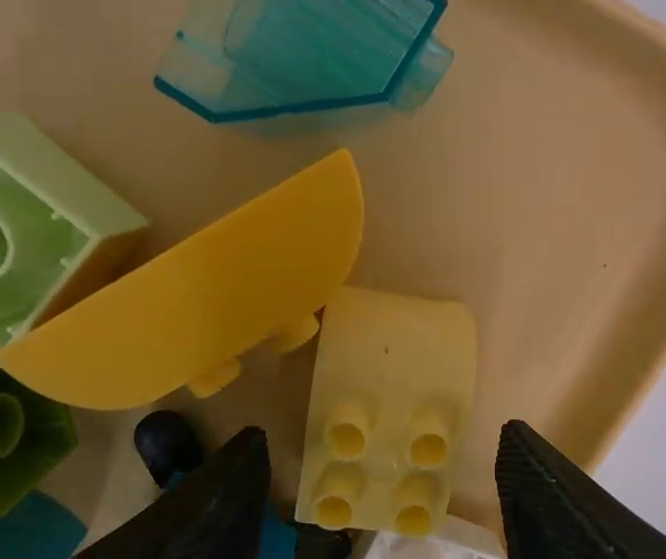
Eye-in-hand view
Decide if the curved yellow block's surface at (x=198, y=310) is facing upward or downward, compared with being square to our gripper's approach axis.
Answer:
Up
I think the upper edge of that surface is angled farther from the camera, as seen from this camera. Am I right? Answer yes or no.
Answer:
No
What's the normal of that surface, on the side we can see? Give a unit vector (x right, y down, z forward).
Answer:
(-0.01, 0.24, -0.97)
